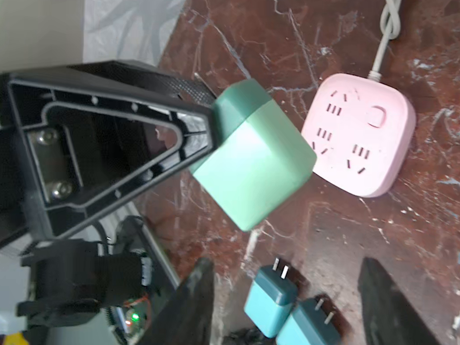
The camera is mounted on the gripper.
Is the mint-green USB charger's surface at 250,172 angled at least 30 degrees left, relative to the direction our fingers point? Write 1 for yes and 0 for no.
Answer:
0
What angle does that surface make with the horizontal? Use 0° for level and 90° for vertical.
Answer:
36 degrees
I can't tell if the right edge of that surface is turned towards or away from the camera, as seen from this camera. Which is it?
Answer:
Towards
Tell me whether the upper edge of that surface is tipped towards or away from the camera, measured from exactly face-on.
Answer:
Towards
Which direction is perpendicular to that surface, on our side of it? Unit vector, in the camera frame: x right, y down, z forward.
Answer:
[-0.41, 0.41, -0.82]
